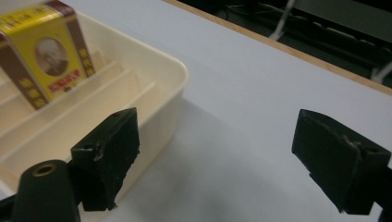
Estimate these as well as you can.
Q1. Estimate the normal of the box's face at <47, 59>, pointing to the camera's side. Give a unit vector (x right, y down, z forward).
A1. [0.83, 0.51, -0.24]

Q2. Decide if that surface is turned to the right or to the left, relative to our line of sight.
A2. To the right

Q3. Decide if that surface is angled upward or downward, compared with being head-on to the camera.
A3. Downward

